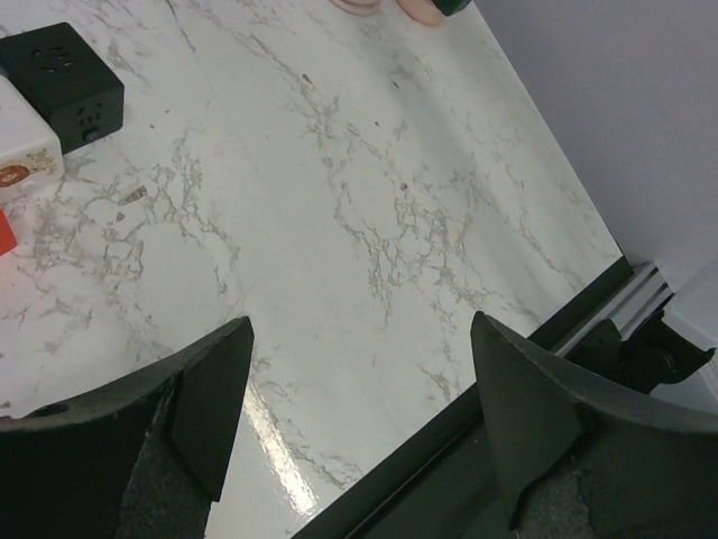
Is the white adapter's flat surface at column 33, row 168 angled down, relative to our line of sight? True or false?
true
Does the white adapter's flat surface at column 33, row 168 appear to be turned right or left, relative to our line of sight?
right
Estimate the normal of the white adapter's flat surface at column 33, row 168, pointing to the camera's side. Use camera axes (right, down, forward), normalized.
[0.65, 0.76, 0.05]
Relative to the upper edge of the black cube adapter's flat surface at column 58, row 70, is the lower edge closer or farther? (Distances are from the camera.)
closer
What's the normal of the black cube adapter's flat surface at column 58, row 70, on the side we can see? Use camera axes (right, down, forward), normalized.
[0.48, -0.34, -0.81]
